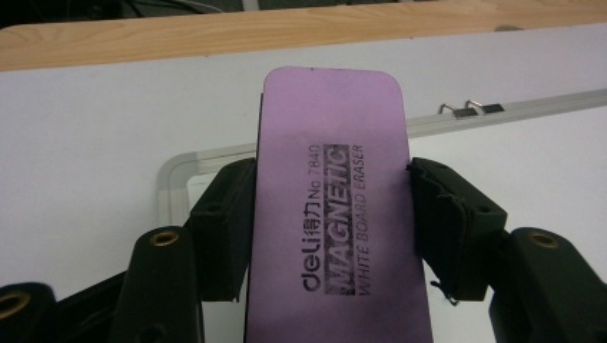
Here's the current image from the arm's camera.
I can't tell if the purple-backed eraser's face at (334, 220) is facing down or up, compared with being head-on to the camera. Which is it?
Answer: up
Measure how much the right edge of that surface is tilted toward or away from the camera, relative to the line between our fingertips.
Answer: away by 2°
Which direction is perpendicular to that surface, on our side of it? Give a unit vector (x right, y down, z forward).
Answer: x=0.03, y=-0.40, z=-0.92
